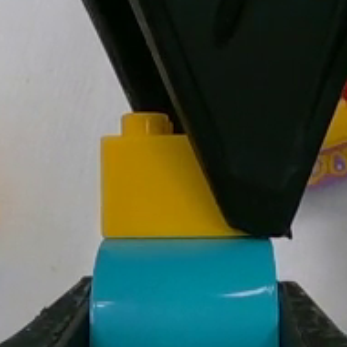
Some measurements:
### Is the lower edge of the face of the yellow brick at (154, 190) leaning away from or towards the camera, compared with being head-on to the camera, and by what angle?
1° towards the camera.

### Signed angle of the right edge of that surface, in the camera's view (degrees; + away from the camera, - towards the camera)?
-5

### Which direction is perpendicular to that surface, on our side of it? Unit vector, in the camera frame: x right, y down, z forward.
(-0.06, -0.03, -1.00)

